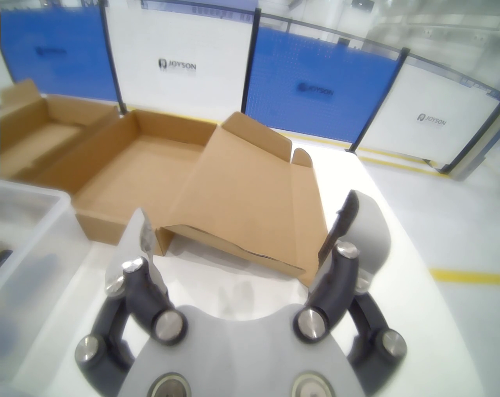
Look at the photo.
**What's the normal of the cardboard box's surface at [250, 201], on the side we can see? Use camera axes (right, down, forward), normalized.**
x=0.43, y=-0.61, z=-0.67

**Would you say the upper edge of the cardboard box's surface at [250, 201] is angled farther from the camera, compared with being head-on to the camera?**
Yes

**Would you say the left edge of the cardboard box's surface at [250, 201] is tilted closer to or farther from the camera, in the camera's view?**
Closer

